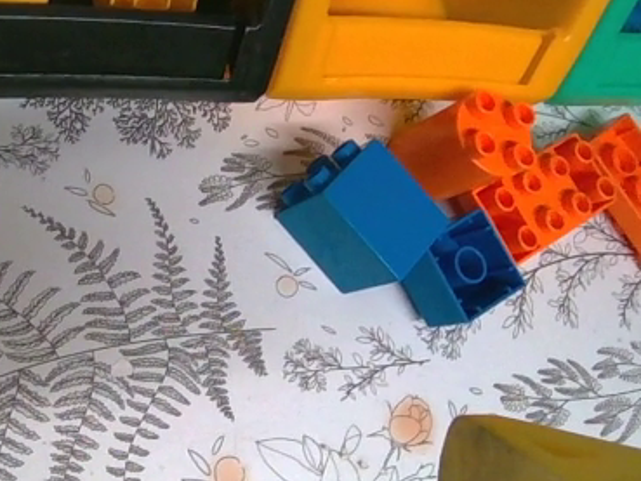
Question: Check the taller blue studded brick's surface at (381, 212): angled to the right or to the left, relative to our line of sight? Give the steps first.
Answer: Normal (right, down, forward): [0.51, -0.20, -0.84]
Result: Right.

